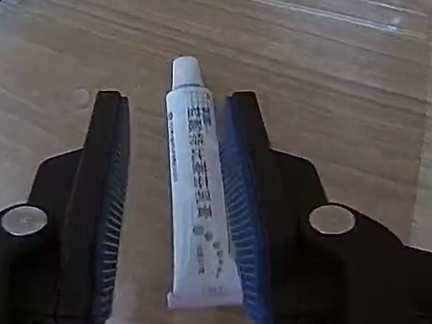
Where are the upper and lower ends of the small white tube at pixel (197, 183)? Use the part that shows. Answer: (185, 57) and (209, 308)
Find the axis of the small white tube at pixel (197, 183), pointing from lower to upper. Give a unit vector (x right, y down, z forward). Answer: [-0.11, -0.95, 0.28]
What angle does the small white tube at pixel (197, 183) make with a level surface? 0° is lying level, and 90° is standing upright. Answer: 5 degrees.
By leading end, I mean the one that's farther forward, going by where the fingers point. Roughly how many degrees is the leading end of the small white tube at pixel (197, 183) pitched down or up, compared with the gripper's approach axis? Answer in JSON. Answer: {"direction": "up", "degrees": 39}
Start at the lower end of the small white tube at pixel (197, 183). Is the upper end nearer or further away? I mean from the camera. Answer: Further away.
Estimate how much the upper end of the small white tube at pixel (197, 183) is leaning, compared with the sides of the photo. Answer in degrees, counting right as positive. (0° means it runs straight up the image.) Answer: -5
